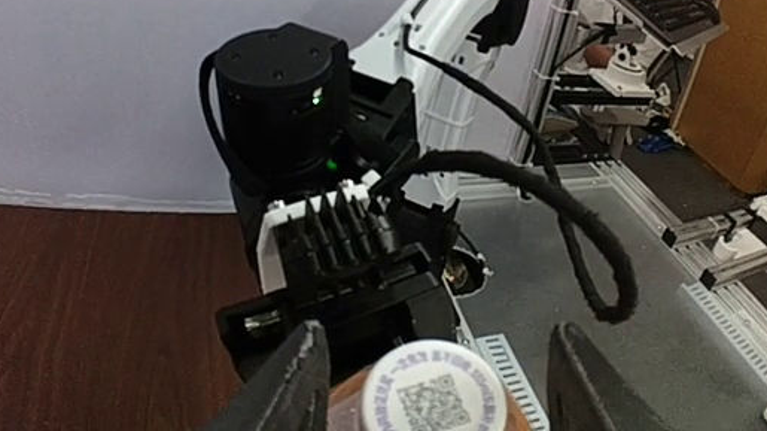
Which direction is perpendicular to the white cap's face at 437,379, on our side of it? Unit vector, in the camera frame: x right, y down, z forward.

[0.01, -0.57, -0.82]

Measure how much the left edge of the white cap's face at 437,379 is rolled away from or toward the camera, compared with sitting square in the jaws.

5 degrees toward.

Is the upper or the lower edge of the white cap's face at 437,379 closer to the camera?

Lower.

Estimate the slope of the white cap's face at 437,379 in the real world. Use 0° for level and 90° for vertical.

17 degrees.

